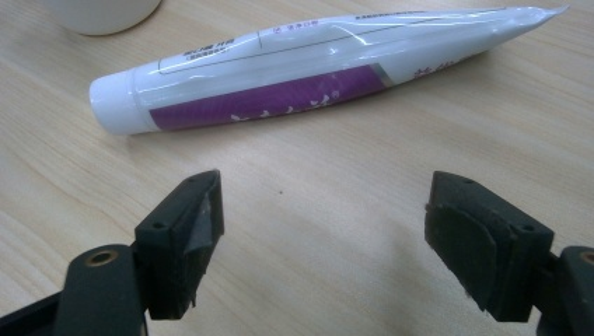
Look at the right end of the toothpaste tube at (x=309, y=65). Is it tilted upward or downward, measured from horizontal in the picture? up
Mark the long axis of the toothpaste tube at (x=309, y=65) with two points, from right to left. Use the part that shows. (x=563, y=9) and (x=95, y=114)
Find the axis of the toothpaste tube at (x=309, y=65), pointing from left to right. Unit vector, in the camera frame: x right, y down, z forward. [0.98, -0.22, 0.00]
